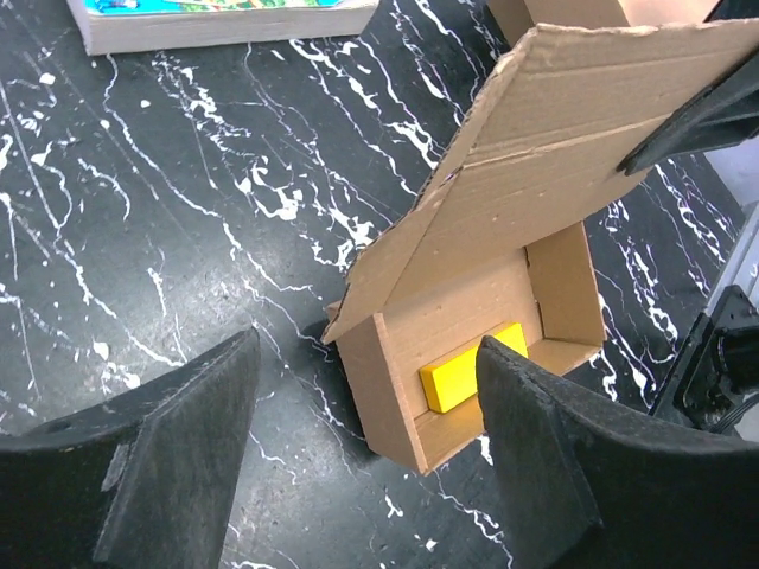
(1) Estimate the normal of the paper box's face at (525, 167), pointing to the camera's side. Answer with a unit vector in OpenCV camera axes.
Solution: [0.55, 0.77, -0.33]
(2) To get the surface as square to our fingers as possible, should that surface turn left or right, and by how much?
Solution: Turn it left by 34 deg.
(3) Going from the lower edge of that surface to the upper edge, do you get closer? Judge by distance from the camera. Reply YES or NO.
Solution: YES
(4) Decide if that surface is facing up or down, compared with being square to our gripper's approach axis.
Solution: Down.
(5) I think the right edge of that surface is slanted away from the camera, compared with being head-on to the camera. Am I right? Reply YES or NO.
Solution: YES
